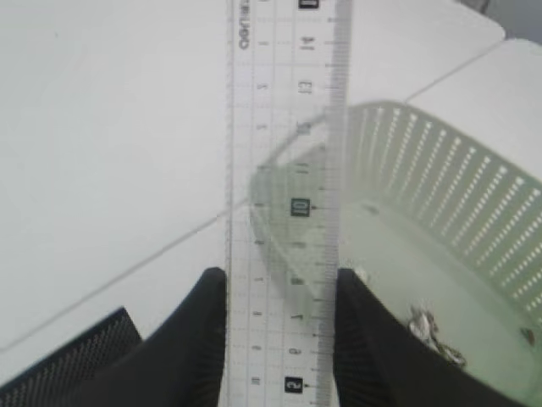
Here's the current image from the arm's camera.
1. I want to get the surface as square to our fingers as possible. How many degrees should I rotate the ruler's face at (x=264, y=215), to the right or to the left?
turn it right by 7°
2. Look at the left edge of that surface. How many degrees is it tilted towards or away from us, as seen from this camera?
away by 8°
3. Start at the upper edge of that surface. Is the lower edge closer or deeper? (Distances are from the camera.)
deeper
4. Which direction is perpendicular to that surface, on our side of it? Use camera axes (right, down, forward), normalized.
[-0.12, 0.19, -0.97]
